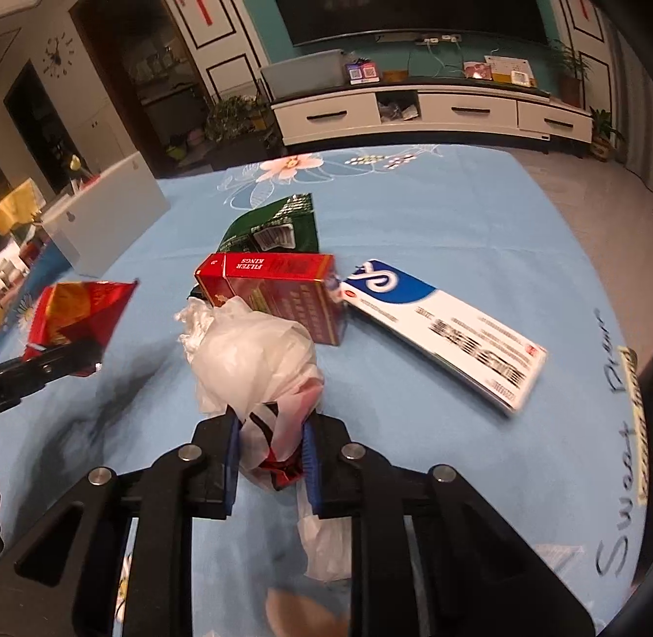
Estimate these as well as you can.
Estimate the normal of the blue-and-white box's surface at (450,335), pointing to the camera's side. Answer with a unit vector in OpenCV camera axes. x=-0.24, y=-0.60, z=-0.76
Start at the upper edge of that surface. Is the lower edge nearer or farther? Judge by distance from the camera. nearer
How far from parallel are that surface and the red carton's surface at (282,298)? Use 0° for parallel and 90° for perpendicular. 84 deg
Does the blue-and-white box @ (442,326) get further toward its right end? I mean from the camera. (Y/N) N
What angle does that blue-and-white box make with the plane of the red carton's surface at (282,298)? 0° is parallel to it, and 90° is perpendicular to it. 32 deg
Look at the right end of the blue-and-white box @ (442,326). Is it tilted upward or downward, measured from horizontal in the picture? downward
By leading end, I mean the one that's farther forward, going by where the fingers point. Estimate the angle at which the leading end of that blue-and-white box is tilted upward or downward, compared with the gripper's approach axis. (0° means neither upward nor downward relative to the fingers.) 19 deg upward
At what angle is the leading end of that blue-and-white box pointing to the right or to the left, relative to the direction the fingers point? 35 deg to the left
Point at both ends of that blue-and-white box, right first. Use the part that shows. (534,388) and (344,271)
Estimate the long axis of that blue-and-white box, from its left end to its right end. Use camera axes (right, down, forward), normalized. x=0.67, y=0.46, z=-0.58
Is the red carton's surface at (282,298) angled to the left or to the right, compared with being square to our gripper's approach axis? to the left
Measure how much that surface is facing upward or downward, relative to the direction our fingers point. 37 deg downward
